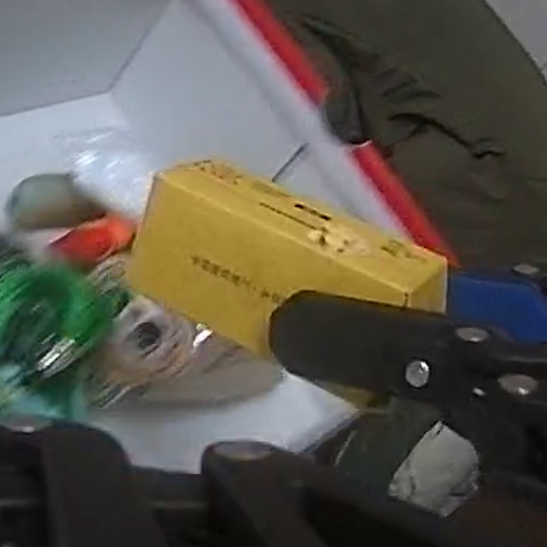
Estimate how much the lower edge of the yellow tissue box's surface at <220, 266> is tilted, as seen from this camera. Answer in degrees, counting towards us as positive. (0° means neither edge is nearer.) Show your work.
Normal (right, down, forward): x=-0.42, y=0.20, z=-0.88
Result: -13

